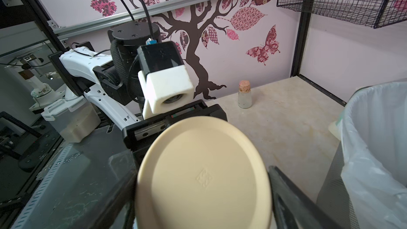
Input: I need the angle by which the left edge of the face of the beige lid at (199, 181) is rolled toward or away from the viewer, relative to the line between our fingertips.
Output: toward the viewer by 2 degrees
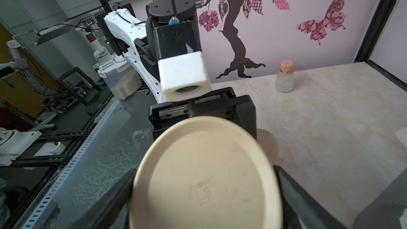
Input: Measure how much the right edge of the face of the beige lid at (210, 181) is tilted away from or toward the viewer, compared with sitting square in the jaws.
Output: toward the viewer by 3 degrees
